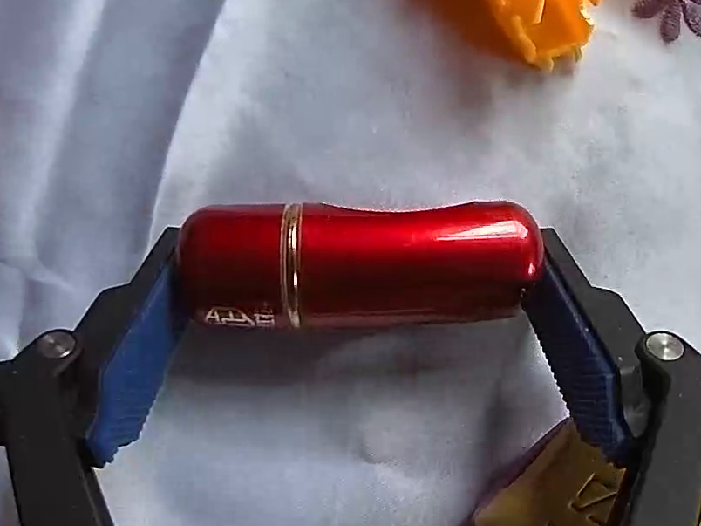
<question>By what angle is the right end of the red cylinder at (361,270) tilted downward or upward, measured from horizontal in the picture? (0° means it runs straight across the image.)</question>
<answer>Up by 3 deg.</answer>
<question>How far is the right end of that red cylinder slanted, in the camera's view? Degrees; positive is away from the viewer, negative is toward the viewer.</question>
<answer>0</answer>
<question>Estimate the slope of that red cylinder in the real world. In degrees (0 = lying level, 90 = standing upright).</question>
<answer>0 deg.</answer>
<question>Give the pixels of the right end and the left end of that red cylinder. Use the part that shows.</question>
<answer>(543,253) and (177,274)</answer>
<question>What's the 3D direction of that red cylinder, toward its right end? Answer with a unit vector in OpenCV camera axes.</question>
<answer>[1.00, -0.05, -0.02]</answer>
